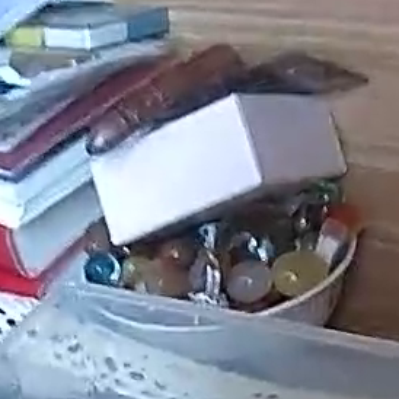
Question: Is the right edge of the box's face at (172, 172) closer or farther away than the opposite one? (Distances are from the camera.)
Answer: closer

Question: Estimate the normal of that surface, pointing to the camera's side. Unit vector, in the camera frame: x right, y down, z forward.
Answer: [-0.52, 0.17, -0.83]

